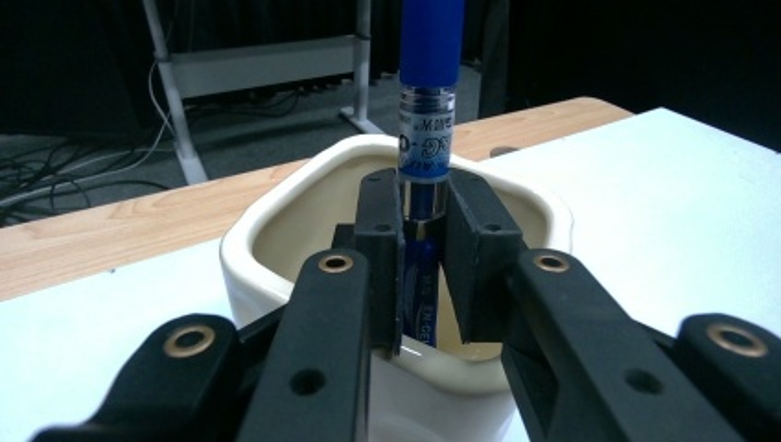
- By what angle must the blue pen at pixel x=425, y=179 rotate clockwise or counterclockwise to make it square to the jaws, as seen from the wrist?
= 0°
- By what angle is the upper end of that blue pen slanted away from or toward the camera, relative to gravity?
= 7° away
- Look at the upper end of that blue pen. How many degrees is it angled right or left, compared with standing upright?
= 5° left
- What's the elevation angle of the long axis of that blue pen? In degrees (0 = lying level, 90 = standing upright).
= 81°
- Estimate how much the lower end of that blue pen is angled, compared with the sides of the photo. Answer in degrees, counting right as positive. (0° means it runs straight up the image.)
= -2
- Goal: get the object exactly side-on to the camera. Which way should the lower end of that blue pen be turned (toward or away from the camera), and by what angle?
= turn it 30° toward the camera
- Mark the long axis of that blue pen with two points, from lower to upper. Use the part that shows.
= x=418, y=344 and x=432, y=0
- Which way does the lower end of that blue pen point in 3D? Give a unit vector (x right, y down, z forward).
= (0.01, 0.86, 0.51)
